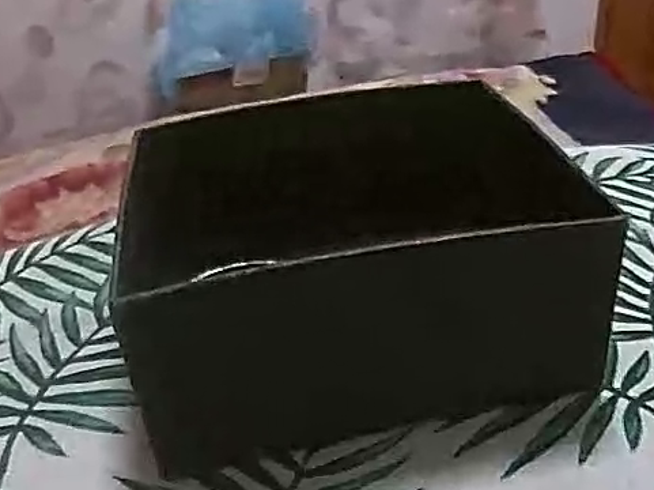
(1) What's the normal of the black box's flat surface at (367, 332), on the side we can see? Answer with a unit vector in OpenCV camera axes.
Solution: x=0.17, y=0.46, z=-0.87
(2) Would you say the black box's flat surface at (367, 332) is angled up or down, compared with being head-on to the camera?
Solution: down
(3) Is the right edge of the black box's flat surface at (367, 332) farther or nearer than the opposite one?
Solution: farther
